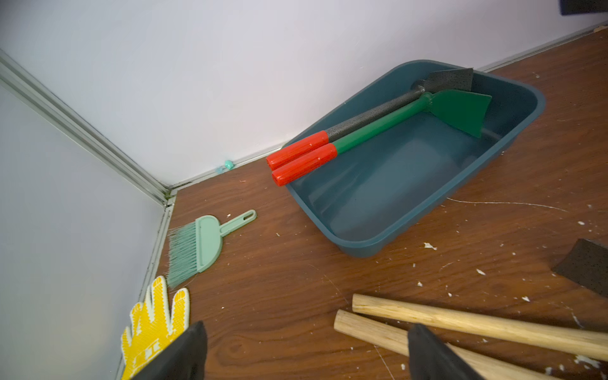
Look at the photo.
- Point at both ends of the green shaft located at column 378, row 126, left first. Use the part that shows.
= column 335, row 149 and column 430, row 99
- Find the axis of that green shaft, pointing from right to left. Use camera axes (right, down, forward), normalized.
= x=-0.85, y=0.44, z=-0.29
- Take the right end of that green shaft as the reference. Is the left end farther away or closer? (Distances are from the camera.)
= Closer
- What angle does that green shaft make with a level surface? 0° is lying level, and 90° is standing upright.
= 11 deg
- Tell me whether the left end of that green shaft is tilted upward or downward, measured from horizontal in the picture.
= Downward
